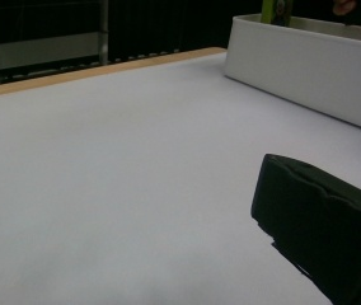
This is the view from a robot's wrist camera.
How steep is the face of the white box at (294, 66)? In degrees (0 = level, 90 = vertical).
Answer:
88°
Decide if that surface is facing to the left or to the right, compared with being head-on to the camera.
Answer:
to the left
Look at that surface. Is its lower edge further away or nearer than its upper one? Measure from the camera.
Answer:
further away
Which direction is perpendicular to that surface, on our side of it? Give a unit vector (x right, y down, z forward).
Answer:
(-0.74, 0.29, -0.61)
